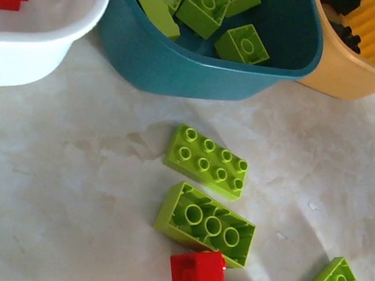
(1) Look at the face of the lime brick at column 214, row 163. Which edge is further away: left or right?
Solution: Right
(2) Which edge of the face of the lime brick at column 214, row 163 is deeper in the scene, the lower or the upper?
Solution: Upper
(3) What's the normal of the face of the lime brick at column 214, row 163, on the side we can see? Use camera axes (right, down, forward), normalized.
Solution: x=0.51, y=-0.33, z=-0.79
